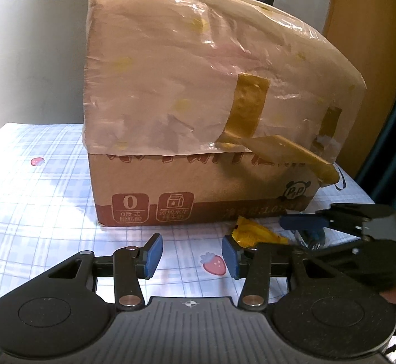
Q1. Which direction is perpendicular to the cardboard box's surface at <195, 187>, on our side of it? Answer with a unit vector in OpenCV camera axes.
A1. (0.26, 0.64, -0.72)

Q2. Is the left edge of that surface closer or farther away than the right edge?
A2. closer

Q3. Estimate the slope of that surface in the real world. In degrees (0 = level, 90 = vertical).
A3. 90°

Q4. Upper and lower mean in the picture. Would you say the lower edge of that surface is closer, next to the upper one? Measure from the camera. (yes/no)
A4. no

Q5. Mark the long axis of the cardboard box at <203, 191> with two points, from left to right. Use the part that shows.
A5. <88, 195> and <318, 187>

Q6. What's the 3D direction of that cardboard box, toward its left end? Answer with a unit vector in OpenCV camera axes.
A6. (-0.95, 0.02, -0.32)

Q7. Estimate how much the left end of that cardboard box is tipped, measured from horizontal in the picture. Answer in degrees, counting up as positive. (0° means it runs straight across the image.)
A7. -2

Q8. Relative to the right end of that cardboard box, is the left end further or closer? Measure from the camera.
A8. closer

